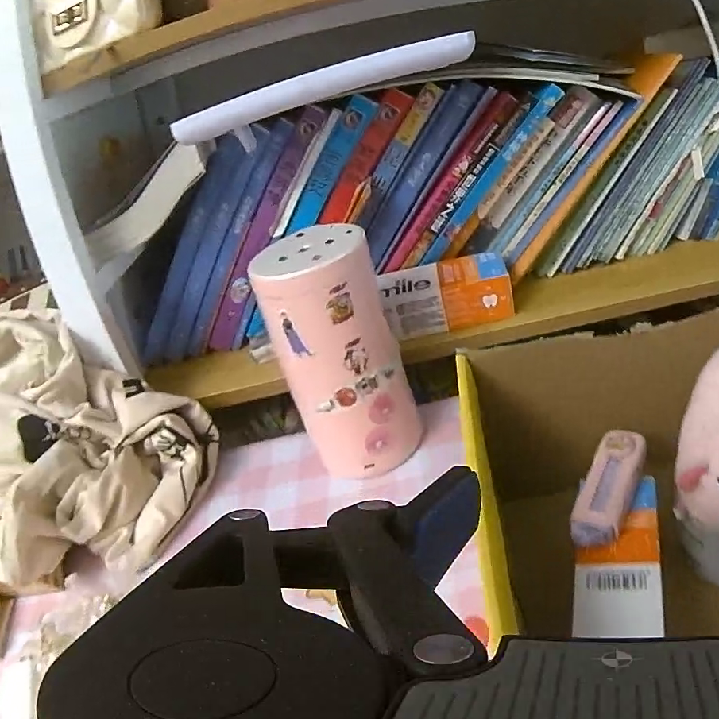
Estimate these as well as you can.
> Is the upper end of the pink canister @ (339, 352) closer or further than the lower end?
Closer
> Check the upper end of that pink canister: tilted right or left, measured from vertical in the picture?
Left
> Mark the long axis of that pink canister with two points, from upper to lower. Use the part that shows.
(304, 229) and (382, 472)
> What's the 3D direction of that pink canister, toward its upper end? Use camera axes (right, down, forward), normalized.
[-0.27, -0.85, -0.46]
